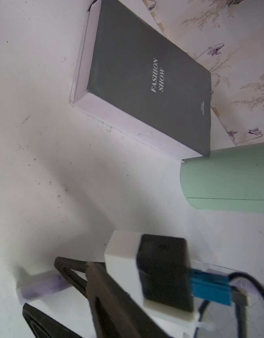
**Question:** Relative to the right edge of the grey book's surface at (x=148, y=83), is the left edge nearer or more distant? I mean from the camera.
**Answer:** Nearer

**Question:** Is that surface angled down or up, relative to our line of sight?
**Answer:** Up

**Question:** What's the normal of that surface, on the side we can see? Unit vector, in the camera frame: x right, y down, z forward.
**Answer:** x=0.78, y=-0.11, z=-0.62

